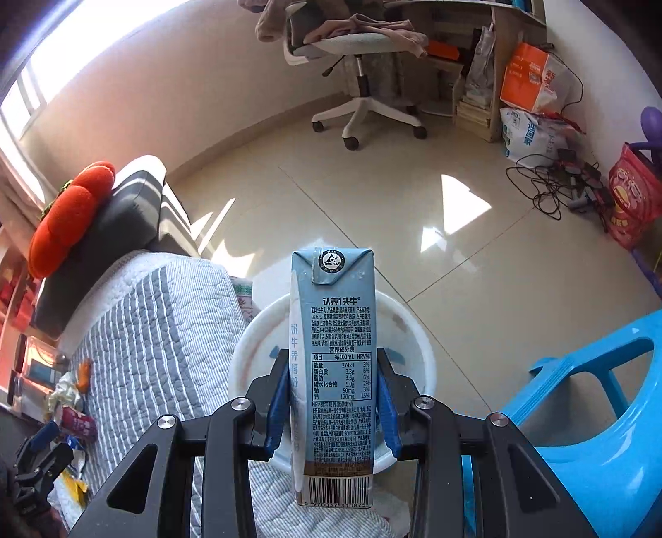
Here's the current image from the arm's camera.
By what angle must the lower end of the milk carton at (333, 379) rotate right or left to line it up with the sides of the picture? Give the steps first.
Ends: lower (333, 508); upper (333, 248)
Result: 0 deg
